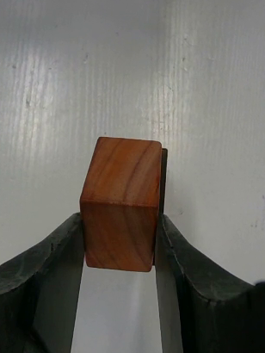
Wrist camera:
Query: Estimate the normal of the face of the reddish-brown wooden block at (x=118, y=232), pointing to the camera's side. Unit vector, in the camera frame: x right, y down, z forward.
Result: [-0.06, 0.63, -0.77]
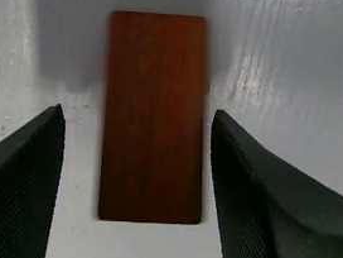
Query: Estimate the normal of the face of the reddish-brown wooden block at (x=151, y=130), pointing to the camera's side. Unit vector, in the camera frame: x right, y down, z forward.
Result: [0.03, -0.11, -0.99]
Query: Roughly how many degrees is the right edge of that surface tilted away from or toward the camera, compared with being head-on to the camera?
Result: 0 degrees
